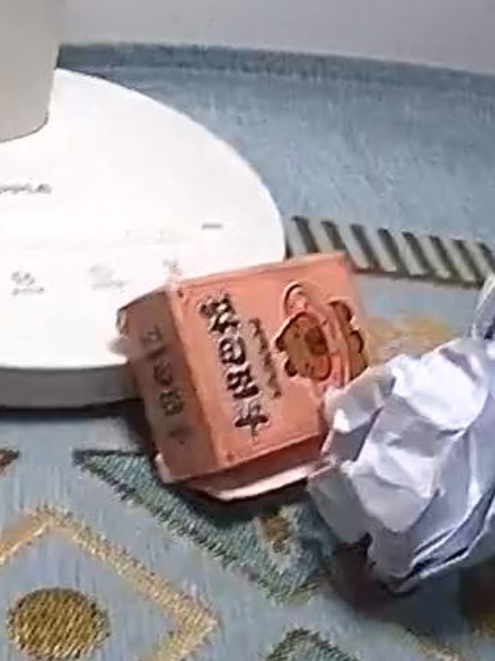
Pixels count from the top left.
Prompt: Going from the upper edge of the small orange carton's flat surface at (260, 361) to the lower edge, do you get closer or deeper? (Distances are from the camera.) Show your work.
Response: Normal (right, down, forward): (0.60, -0.23, -0.76)
Result: Closer

